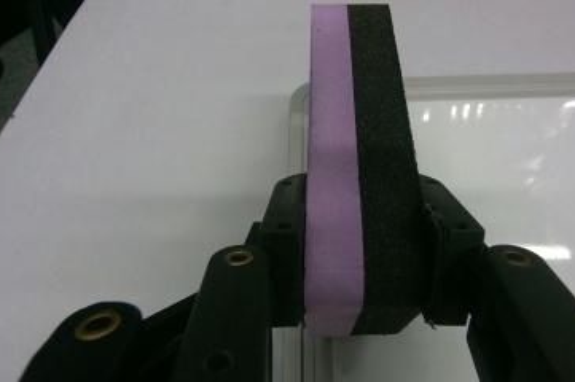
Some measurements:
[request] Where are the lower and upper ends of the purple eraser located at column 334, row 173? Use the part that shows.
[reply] column 336, row 335 and column 331, row 5
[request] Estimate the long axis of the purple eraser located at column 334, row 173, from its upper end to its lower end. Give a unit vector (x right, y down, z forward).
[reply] x=-0.04, y=0.93, z=-0.37
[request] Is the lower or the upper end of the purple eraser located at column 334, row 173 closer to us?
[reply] the lower end
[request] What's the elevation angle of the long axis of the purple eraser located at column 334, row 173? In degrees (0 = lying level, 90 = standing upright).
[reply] 10 degrees
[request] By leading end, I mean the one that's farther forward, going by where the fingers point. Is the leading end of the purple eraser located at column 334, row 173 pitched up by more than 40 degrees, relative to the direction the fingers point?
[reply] yes
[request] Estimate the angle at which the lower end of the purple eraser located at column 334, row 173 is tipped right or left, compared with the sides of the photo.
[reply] 1 degree right
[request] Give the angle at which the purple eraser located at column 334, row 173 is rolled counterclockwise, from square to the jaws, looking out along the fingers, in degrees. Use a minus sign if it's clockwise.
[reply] 0
